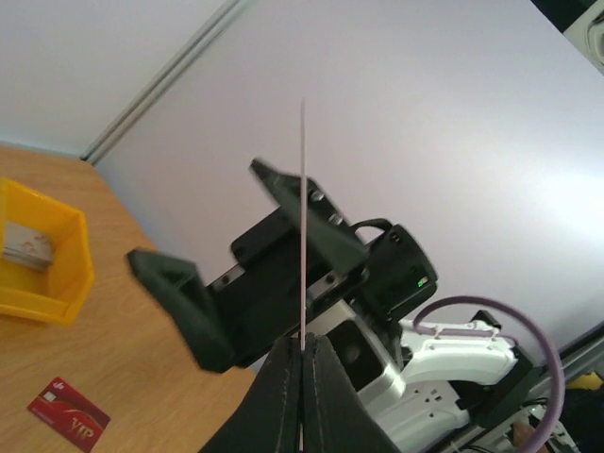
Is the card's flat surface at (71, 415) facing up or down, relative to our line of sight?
Up
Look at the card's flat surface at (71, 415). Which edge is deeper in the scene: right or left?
The right edge
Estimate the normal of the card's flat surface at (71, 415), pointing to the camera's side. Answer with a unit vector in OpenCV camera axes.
(0.74, -0.65, -0.17)
